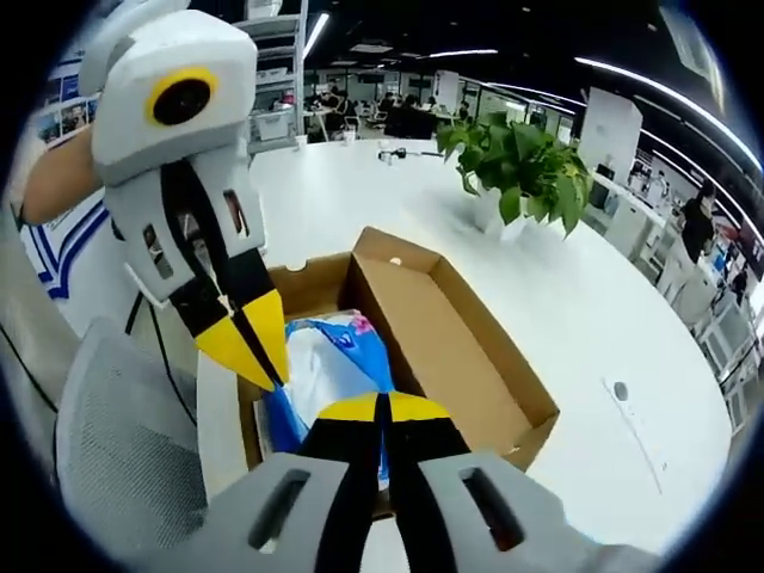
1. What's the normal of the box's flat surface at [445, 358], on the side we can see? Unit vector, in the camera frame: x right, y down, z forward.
[0.53, -0.72, -0.44]
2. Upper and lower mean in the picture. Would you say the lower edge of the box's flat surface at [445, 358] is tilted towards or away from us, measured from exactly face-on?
towards
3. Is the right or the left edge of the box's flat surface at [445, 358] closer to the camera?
left
